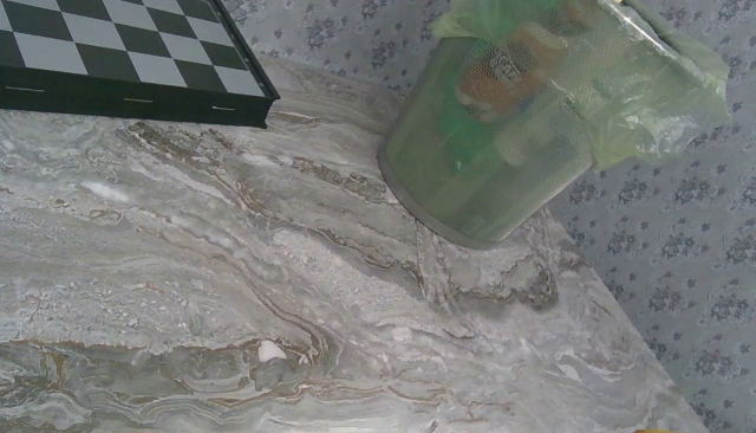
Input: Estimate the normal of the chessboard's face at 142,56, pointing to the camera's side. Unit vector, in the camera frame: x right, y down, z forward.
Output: (0.50, -0.65, -0.57)
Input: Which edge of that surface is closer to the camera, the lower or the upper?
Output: The lower edge
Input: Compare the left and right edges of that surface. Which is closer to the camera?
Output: The left edge
